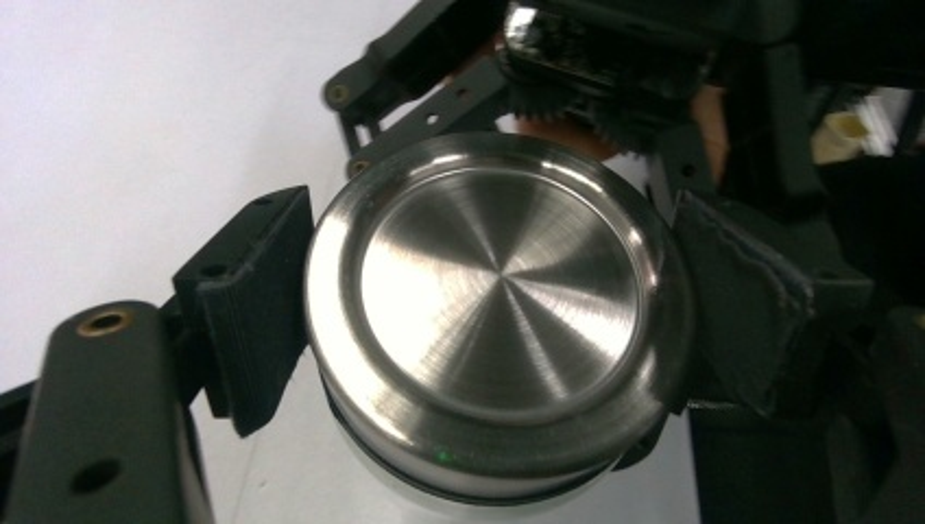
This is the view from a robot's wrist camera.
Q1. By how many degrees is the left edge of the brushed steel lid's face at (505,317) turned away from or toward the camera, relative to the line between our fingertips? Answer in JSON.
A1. {"direction": "toward", "degrees": 2}

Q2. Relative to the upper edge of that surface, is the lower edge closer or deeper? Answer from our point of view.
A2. Closer

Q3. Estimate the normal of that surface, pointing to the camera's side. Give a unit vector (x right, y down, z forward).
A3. x=0.04, y=-0.45, z=-0.89

